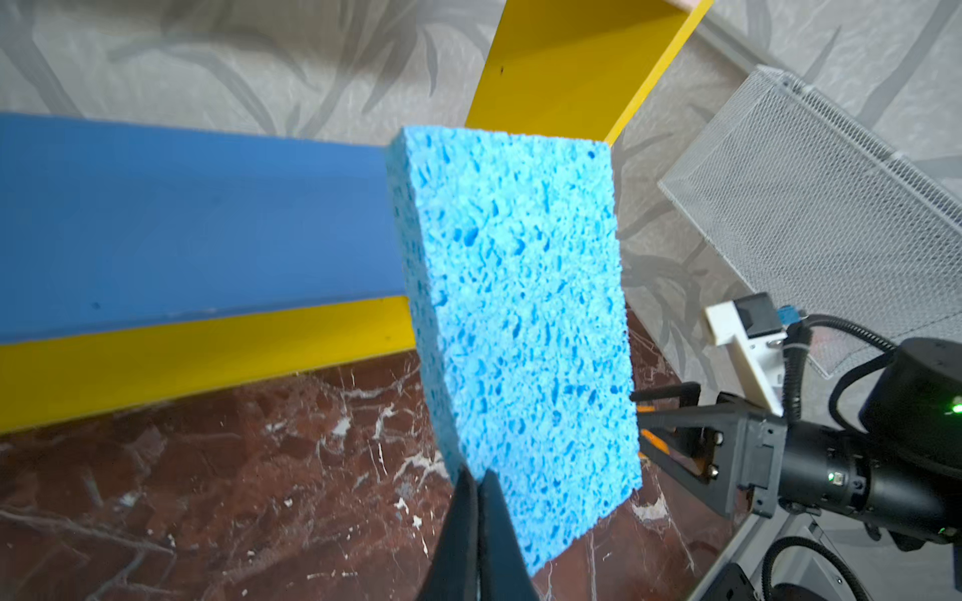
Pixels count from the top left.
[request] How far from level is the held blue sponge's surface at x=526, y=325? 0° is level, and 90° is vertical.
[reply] 33 degrees.
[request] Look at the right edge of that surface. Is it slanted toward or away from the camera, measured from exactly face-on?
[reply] Away from the camera.
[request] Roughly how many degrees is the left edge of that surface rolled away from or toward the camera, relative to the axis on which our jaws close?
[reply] Toward the camera by 30 degrees.
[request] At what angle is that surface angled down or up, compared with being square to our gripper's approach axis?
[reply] Up by 27 degrees.
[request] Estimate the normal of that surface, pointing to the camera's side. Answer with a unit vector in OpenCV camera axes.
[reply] (0.51, -0.01, -0.86)
